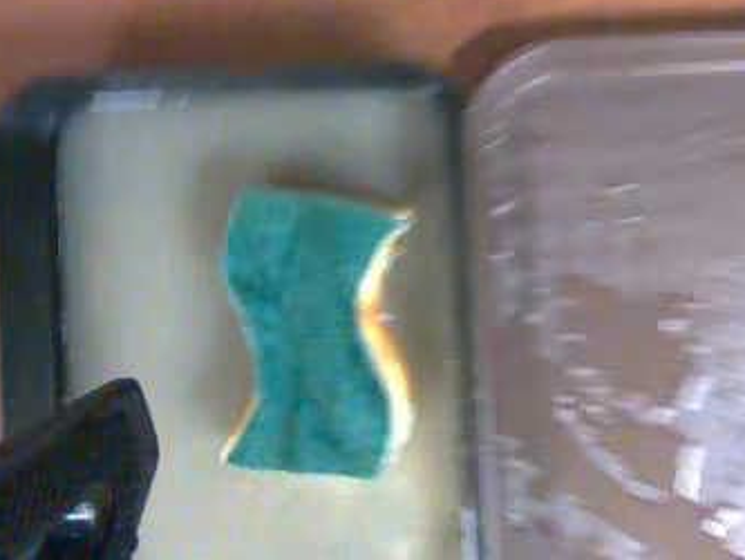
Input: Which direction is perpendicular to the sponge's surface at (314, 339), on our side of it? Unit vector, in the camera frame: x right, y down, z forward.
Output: [-0.14, 0.12, -0.98]
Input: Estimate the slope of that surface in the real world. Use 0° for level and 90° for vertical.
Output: 1°
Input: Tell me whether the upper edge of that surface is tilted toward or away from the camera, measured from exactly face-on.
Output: toward
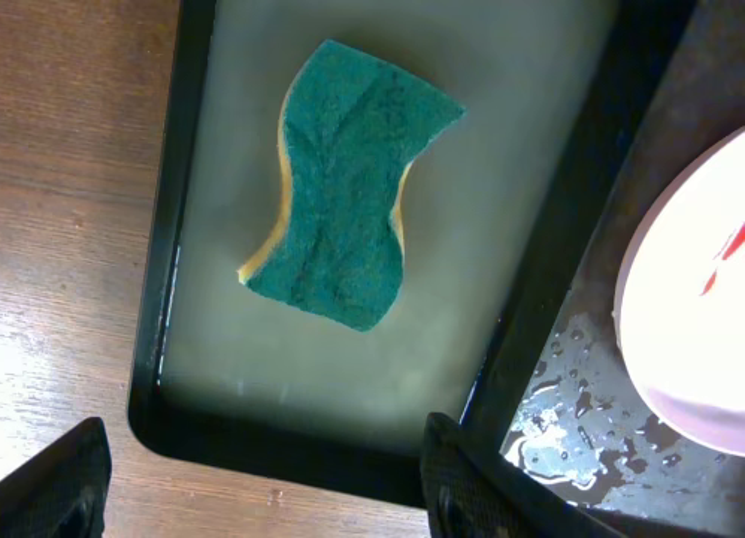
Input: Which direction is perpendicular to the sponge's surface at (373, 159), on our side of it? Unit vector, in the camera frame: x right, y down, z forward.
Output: [0.11, 0.30, -0.95]
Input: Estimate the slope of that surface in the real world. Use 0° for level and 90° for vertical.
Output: 2°
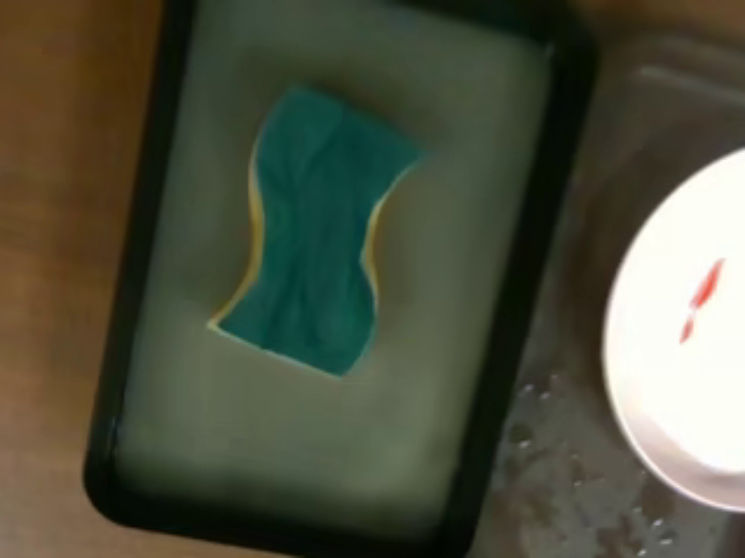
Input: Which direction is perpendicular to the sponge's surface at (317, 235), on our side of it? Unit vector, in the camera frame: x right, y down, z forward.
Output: [0.14, -0.01, -0.99]
